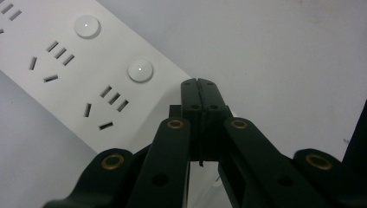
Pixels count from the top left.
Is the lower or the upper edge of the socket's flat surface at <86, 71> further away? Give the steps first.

Normal (right, down, forward): [0.09, -0.17, -0.98]
Result: Upper.

